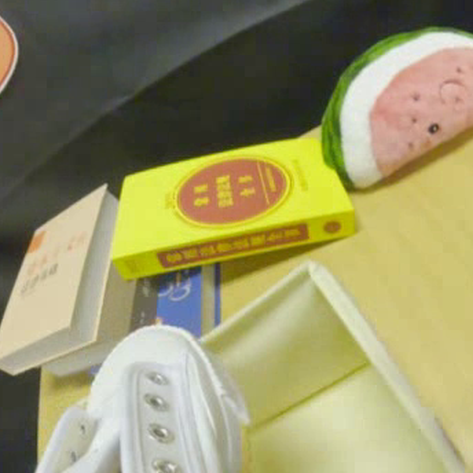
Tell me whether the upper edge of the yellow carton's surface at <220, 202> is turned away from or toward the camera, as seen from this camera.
Away.
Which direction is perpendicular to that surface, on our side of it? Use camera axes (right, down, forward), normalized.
x=-0.20, y=-0.66, z=-0.72
